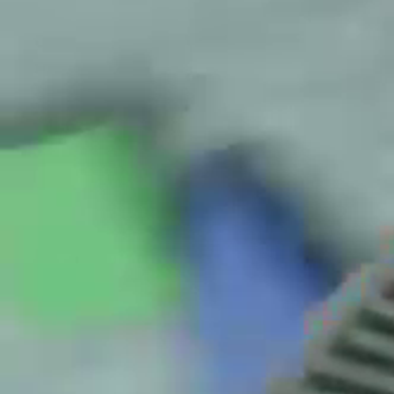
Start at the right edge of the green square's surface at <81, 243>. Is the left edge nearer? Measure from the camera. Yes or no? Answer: no
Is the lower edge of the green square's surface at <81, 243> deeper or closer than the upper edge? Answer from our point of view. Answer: deeper
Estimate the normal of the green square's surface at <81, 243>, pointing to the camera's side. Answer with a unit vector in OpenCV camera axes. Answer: (-0.43, 0.35, -0.83)
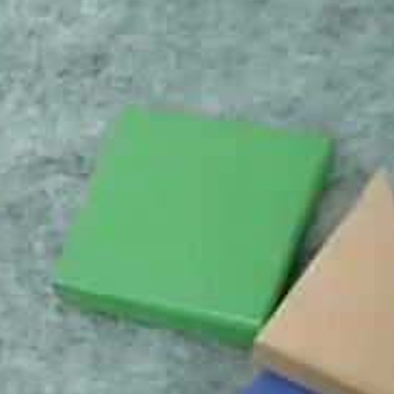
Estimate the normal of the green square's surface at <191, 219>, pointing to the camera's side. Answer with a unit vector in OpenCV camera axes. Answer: (0.00, -0.53, -0.85)
